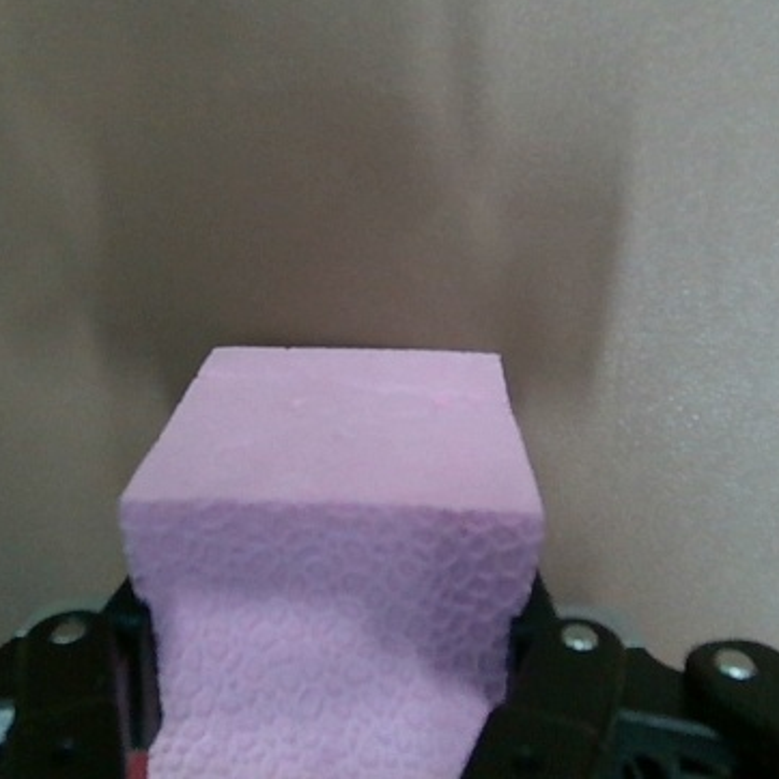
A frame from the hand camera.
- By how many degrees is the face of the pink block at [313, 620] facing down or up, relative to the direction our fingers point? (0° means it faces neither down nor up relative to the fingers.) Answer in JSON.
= {"direction": "down", "degrees": 10}
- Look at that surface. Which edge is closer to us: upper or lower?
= The upper edge
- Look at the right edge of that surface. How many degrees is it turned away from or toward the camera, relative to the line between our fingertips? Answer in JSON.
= {"direction": "toward", "degrees": 2}
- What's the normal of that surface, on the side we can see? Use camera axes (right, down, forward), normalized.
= [-0.04, 0.40, -0.92]
